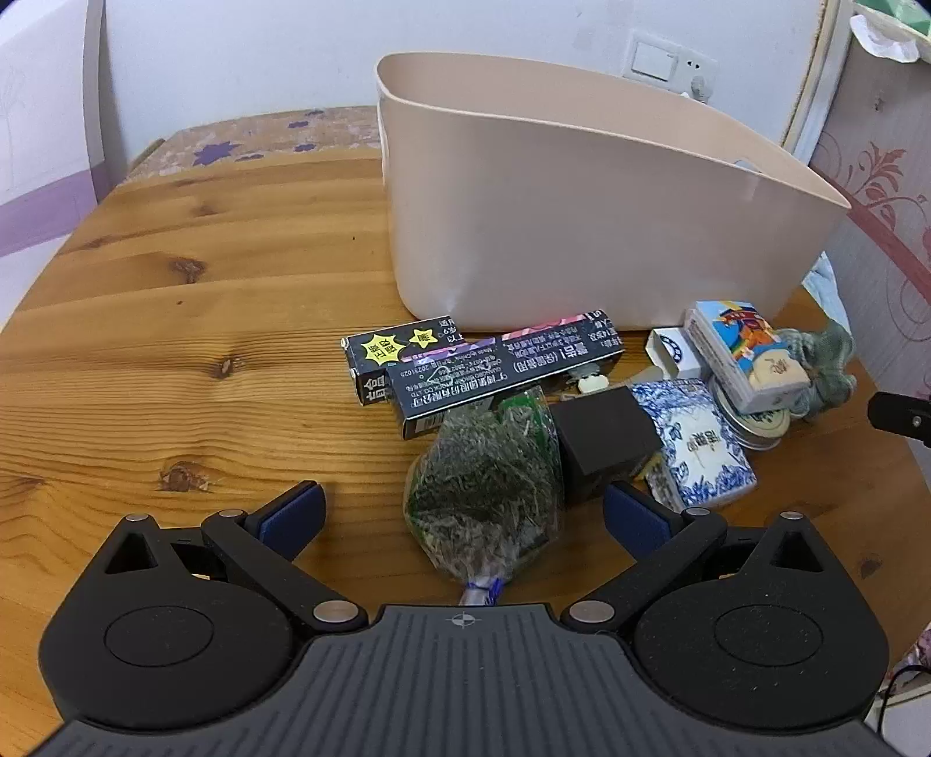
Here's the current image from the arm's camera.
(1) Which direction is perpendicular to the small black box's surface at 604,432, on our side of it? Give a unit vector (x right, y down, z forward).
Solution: (0.10, -0.63, -0.77)
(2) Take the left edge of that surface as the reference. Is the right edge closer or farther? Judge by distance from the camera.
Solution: Farther
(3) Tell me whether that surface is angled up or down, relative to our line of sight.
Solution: Up
